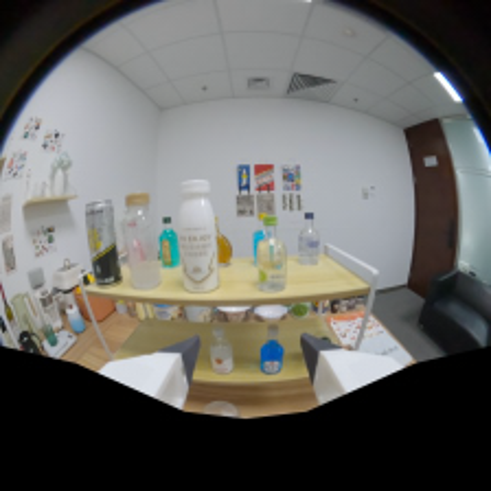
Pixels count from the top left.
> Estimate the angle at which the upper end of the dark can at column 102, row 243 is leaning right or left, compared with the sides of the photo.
left by 7°
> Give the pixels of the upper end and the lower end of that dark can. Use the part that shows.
column 99, row 201 and column 109, row 285
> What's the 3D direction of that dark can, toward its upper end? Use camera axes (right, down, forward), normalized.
[-0.03, -0.98, -0.19]
